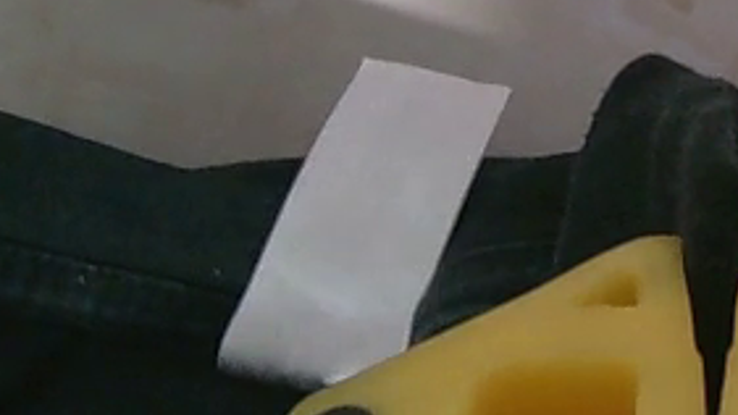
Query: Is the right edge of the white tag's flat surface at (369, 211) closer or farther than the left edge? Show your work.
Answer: Normal (right, down, forward): x=-0.31, y=-0.18, z=-0.93
Result: Closer
